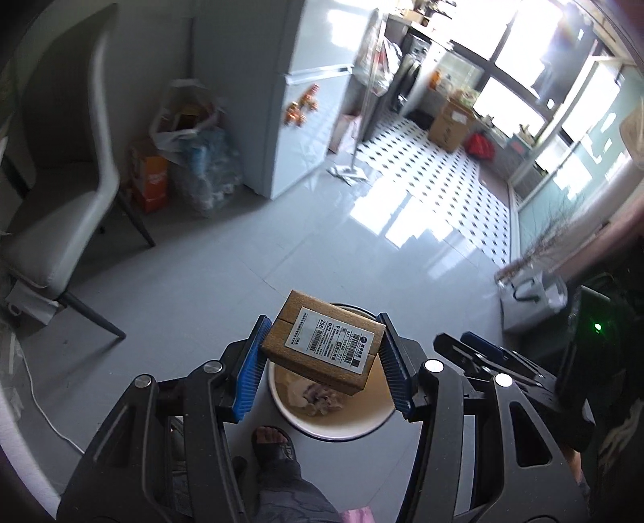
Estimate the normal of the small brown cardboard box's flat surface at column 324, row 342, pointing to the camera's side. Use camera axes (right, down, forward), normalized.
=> x=0.05, y=-0.57, z=-0.82
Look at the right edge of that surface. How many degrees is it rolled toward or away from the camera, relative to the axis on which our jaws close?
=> away from the camera by 2°
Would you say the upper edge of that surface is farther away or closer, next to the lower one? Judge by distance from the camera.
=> farther away
